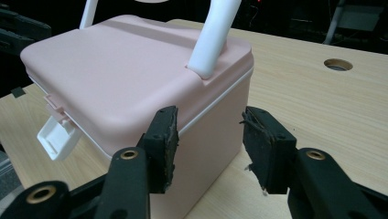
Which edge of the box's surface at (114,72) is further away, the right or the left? Left
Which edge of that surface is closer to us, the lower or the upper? Lower
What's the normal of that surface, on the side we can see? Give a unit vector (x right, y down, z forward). (-0.09, -0.73, -0.67)
